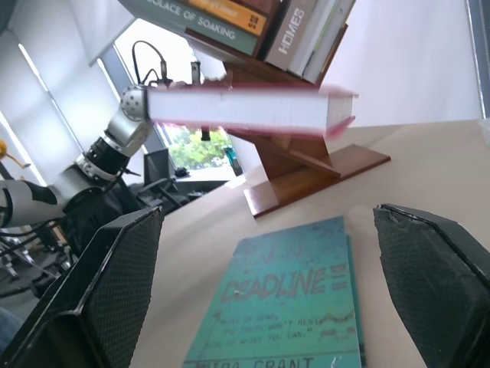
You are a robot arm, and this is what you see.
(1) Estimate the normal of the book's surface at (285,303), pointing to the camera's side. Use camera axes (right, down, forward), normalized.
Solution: [-0.43, -0.85, -0.32]
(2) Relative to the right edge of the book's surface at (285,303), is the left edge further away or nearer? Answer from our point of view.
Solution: Further away.
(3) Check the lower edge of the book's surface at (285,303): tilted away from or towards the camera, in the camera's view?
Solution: Towards.
